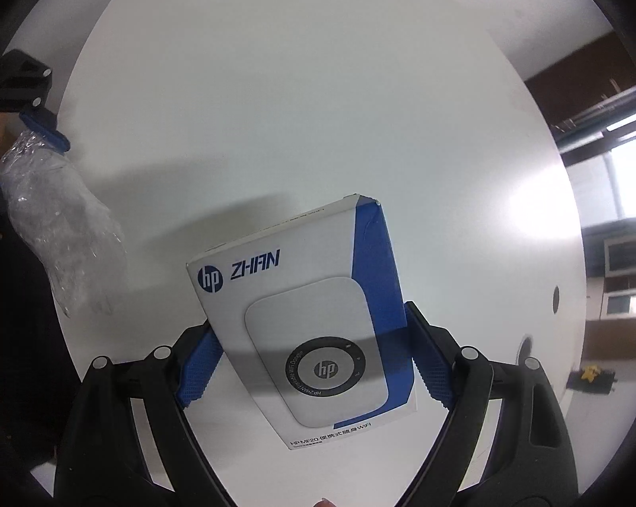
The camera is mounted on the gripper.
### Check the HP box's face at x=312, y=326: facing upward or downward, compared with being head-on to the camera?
Down

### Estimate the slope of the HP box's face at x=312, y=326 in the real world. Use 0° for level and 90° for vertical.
14 deg

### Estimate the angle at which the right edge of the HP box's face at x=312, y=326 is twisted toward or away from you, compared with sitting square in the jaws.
Away by 7 deg

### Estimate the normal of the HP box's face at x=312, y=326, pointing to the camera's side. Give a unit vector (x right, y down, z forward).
[0.12, 0.15, -0.98]

